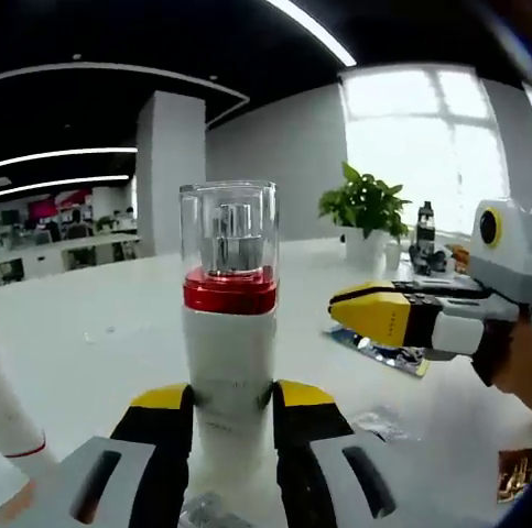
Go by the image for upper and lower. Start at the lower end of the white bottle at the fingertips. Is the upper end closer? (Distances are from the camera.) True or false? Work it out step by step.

Ends: upper (228,181); lower (230,471)
Axis, lower to upper (right, down, forward): [0.01, -0.99, -0.12]
Result: true

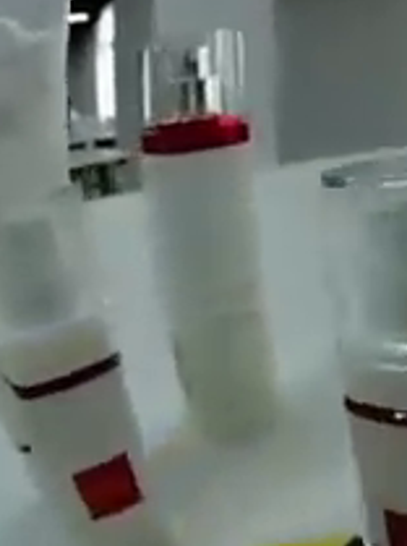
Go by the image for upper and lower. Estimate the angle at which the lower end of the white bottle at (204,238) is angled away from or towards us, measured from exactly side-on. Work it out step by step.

Ends: lower (243,440); upper (185,35)
Axis, upper to lower (right, down, forward): [0.17, 0.96, 0.22]
Result: away by 11 degrees

